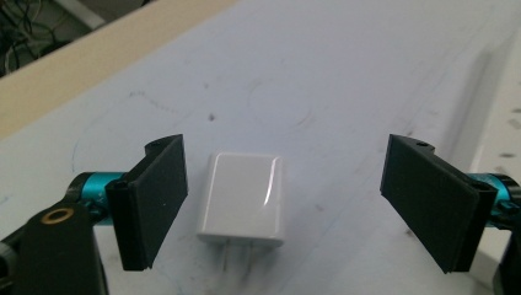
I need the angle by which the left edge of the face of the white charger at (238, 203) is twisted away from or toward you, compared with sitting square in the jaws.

2° toward

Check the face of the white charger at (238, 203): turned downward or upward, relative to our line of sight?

up

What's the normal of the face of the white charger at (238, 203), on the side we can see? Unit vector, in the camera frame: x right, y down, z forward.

[0.04, -0.50, -0.86]

